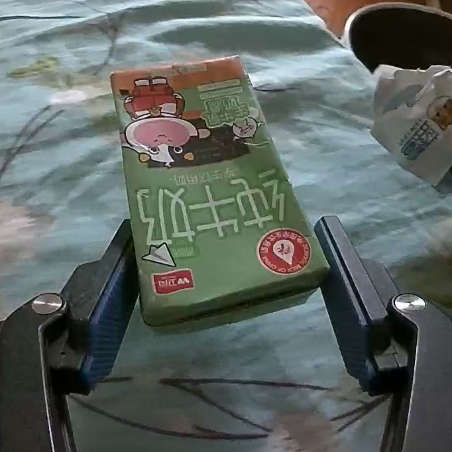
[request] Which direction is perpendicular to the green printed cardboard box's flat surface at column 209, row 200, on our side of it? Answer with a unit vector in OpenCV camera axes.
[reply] x=0.08, y=-0.45, z=-0.89
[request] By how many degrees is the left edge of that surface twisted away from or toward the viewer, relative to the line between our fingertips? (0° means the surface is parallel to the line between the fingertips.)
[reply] Toward the viewer by 4 deg
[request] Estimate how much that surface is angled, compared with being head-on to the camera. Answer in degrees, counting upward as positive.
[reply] 30
